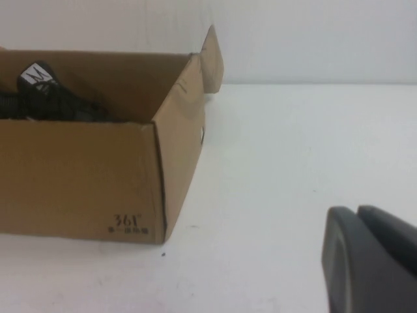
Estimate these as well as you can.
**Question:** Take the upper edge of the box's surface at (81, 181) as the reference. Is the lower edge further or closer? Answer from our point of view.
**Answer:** Further

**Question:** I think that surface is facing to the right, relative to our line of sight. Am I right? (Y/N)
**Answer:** N

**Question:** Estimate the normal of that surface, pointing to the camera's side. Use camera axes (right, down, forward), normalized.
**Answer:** x=-0.12, y=0.55, z=-0.83

